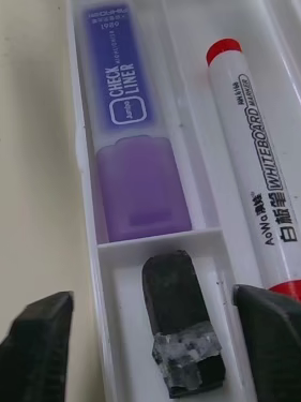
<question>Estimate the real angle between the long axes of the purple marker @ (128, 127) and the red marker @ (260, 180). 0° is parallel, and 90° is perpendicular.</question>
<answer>2°.</answer>
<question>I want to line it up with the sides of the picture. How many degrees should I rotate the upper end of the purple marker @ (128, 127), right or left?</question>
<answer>Turn it right by 10°.</answer>
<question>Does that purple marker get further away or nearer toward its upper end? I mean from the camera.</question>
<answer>Further away.</answer>
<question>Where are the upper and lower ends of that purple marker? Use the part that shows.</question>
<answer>(104, 0) and (148, 238)</answer>
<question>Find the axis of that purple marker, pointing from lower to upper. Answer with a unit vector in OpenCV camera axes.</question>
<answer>[-0.17, -0.86, 0.47]</answer>
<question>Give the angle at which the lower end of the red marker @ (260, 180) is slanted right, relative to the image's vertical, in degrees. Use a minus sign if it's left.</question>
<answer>16</answer>
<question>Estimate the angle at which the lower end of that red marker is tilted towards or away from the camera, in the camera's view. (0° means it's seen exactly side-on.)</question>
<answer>Towards by 32°.</answer>
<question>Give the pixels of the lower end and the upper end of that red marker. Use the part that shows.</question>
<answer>(298, 314) and (219, 40)</answer>
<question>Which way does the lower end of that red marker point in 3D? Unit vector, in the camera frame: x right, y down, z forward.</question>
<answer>[0.15, 0.86, -0.49]</answer>
